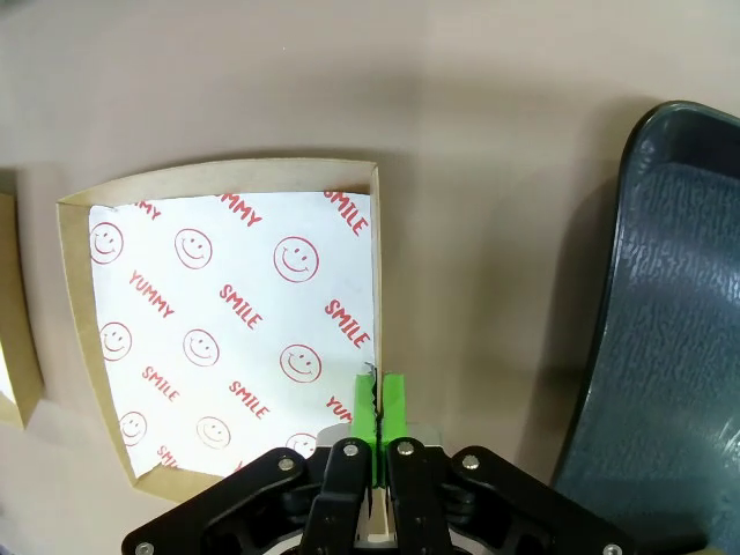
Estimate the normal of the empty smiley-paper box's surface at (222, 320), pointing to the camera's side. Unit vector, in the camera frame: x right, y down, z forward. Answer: (-0.11, 0.23, -0.97)
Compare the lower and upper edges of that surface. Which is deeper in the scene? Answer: Lower.
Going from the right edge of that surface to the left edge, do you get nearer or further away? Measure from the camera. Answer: Further away.
